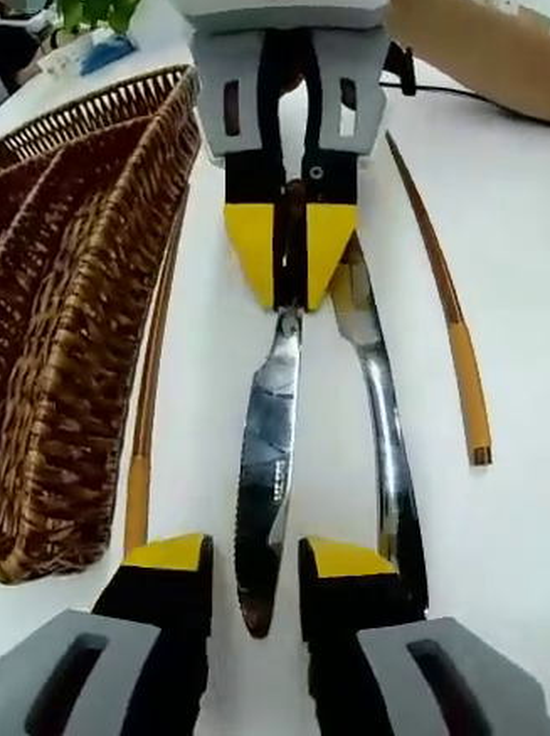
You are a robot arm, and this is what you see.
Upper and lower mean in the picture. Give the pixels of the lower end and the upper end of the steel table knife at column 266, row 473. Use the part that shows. column 248, row 636 and column 283, row 307
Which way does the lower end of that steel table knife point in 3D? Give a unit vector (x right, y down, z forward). x=-0.09, y=0.89, z=-0.44
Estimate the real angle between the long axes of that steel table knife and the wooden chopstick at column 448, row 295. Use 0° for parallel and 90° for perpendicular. 5 deg
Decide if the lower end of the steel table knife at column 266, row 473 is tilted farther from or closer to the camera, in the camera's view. Closer
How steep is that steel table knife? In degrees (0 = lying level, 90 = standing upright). 5 deg
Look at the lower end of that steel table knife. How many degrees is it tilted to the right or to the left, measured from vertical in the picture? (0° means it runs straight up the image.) Left by 6 deg
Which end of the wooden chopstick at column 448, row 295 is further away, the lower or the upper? Upper
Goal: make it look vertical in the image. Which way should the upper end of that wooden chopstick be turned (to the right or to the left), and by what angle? Turn it right by 16 deg
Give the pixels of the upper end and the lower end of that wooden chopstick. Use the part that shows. column 385, row 133 and column 480, row 466
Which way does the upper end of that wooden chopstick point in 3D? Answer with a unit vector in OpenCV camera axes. x=0.01, y=-0.92, z=0.40
